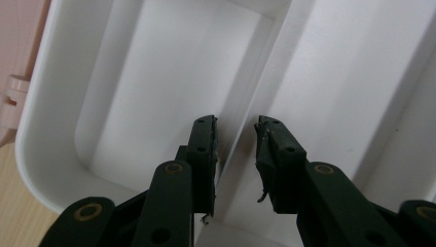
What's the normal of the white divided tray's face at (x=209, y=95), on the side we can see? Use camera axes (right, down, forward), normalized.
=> [0.01, 0.15, -0.99]
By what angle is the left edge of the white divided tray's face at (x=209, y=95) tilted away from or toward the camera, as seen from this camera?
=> away from the camera by 2 degrees
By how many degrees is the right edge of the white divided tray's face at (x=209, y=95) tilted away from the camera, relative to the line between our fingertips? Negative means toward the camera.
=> 0
